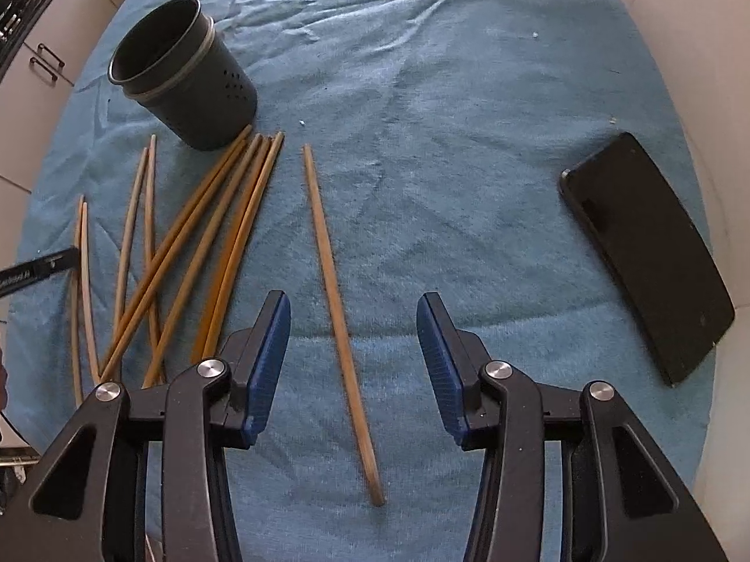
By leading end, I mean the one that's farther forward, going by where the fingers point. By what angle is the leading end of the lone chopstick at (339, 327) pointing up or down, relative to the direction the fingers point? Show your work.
Ends: upper (306, 144); lower (379, 506)
Axis, lower to upper (right, down, forward): x=-0.22, y=-0.95, z=0.20
Fingers: x=-0.06, y=-0.45, z=0.89
Result: Up by 51 deg
